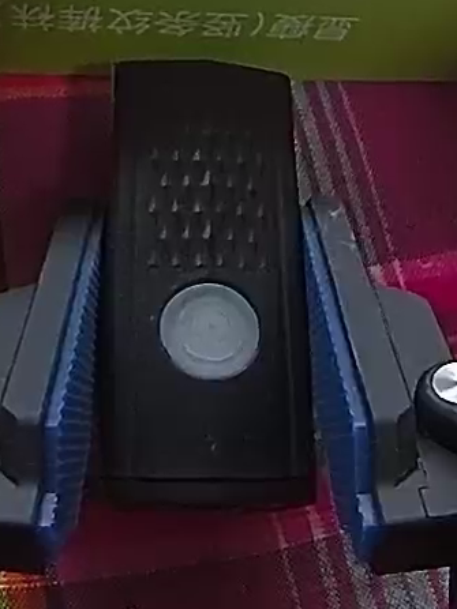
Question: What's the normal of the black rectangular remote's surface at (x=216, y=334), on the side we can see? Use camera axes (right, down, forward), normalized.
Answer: (0.15, -0.20, -0.97)

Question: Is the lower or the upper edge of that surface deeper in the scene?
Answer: upper

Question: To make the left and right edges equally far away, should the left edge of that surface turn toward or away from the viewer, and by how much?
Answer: turn it away from the viewer by 8°

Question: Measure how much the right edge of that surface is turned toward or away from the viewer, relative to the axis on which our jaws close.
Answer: away by 6°

